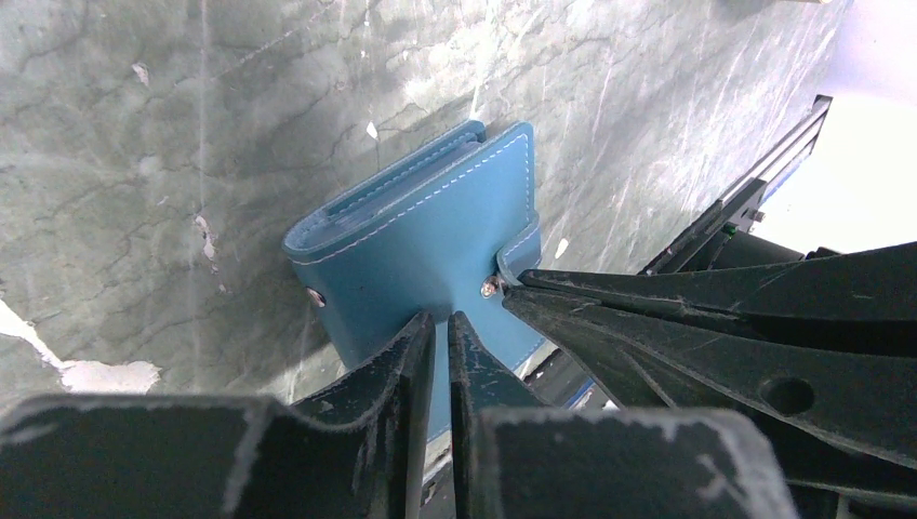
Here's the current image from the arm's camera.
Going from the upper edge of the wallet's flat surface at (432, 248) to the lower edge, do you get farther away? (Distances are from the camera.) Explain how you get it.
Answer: Normal (right, down, forward): x=0.64, y=0.42, z=-0.64
Result: Yes.
